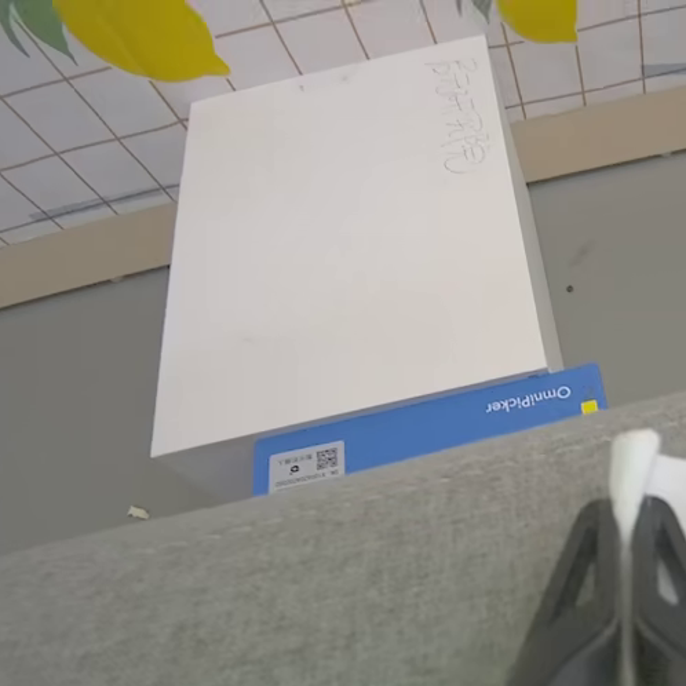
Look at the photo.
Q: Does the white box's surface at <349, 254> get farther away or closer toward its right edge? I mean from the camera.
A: Closer
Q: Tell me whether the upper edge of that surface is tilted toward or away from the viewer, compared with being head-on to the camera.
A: Away
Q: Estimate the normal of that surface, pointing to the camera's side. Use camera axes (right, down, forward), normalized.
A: [-0.43, -0.53, -0.73]
